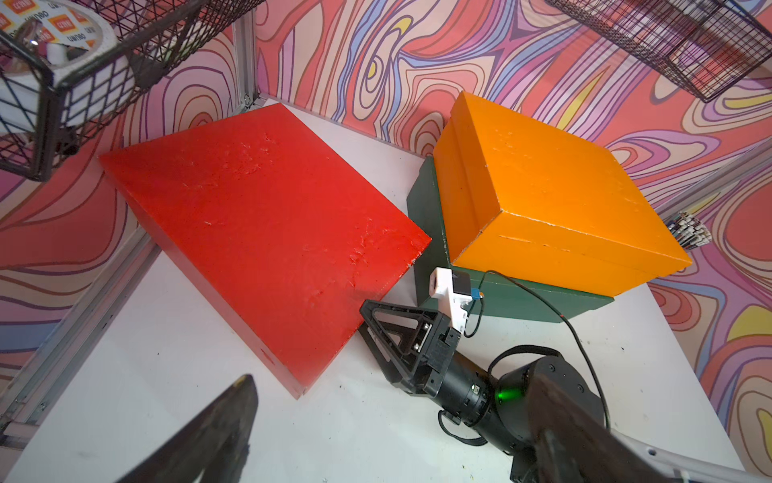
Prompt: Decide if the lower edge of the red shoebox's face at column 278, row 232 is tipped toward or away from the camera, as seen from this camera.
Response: Toward the camera.

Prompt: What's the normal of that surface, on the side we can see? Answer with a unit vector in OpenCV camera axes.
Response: [0.30, -0.54, -0.78]

